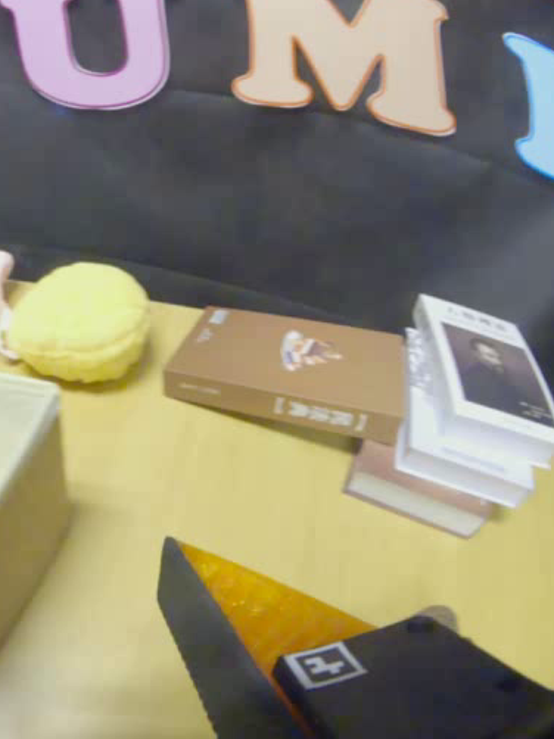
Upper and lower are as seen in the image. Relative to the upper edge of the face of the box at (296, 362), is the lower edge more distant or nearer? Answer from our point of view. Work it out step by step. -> Normal (right, down, forward): [0.08, -0.80, -0.60]
Result: Nearer.
